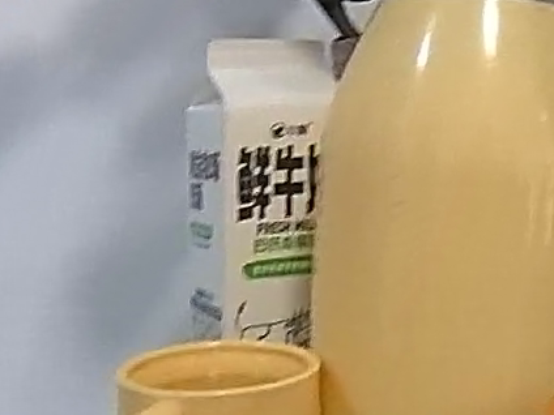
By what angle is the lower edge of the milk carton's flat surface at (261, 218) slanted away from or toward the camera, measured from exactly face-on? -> away by 4 deg
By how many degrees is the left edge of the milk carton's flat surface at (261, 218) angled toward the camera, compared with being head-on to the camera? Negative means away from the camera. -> 14
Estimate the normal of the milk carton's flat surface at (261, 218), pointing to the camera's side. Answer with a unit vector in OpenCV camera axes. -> [0.25, 0.06, -0.97]
